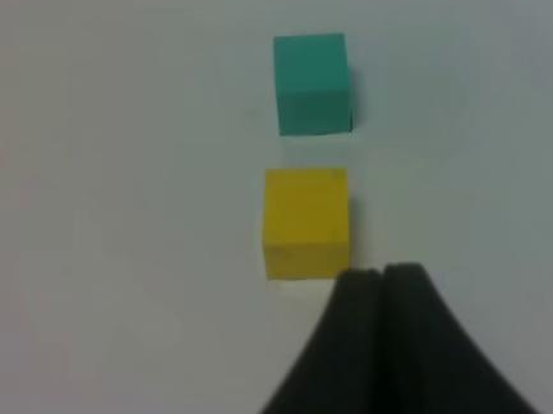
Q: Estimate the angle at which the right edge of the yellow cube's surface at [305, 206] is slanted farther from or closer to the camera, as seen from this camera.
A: 0°
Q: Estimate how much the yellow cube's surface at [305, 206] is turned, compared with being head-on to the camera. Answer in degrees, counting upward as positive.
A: 29
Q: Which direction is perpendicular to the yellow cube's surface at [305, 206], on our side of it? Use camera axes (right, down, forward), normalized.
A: x=-0.03, y=-0.48, z=-0.88
